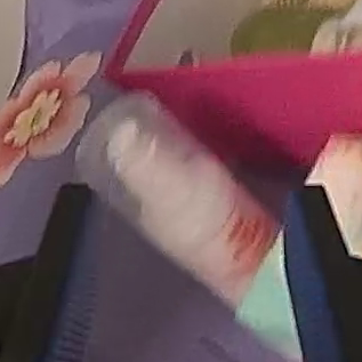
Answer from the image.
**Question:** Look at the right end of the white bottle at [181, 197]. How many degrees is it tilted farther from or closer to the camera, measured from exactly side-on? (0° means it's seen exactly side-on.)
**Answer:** Farther by 21 deg

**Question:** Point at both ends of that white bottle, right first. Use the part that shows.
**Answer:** [265, 278] and [98, 115]

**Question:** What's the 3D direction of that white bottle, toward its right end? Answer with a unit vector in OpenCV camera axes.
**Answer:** x=0.67, y=0.67, z=0.33

